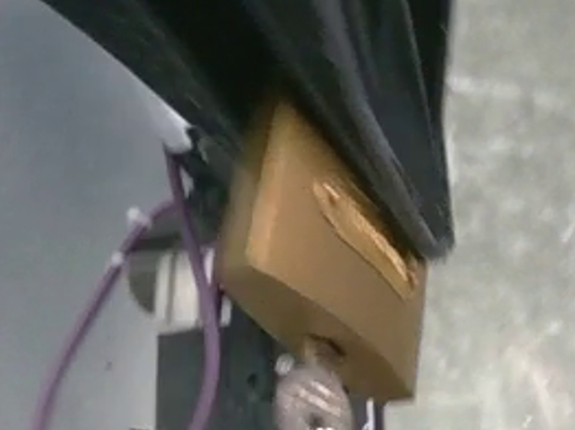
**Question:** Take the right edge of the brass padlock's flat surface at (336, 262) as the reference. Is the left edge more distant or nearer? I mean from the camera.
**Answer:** nearer

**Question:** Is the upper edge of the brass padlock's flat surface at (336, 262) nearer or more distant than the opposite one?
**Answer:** more distant

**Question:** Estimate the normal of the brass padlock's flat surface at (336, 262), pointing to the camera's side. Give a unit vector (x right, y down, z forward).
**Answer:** (0.77, -0.28, -0.58)

